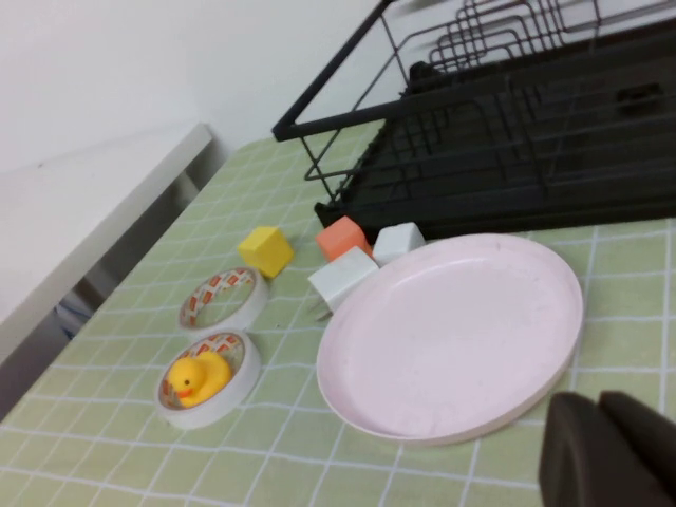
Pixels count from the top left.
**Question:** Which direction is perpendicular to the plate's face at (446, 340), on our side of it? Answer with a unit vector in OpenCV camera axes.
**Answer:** x=-0.42, y=-0.70, z=-0.58

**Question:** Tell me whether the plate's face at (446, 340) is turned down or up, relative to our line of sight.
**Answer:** Up

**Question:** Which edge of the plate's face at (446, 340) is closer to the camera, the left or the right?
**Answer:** Right

